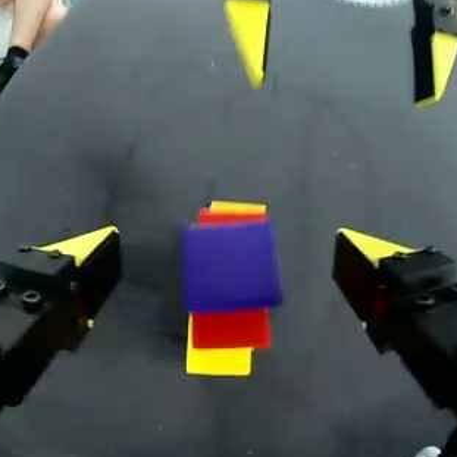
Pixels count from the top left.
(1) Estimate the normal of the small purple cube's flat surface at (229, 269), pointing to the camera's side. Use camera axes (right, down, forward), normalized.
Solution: (0.01, -0.28, -0.96)
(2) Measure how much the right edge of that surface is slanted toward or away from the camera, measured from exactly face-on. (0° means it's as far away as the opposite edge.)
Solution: 1 degree away
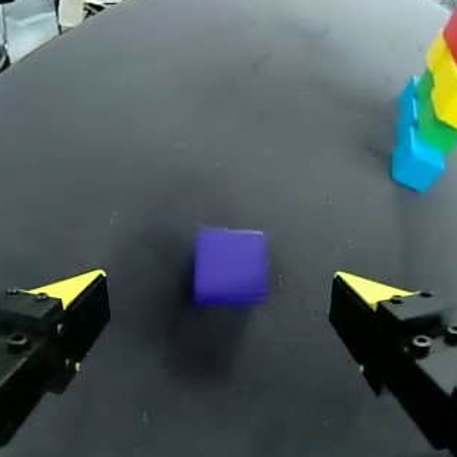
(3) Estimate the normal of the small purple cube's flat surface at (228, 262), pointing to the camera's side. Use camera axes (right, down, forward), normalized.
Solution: (0.13, -0.37, -0.92)
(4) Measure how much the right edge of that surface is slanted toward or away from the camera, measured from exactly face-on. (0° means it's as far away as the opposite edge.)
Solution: 8 degrees away
